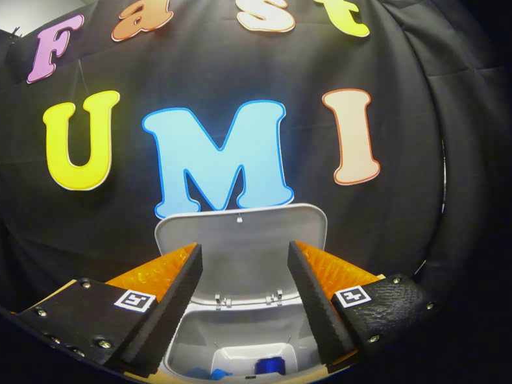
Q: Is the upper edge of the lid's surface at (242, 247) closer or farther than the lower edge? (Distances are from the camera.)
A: closer
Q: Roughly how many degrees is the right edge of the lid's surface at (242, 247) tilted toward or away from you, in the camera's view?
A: away from me by 4°
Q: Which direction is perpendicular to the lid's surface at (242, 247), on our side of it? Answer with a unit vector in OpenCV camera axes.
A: [0.12, 0.33, -0.94]
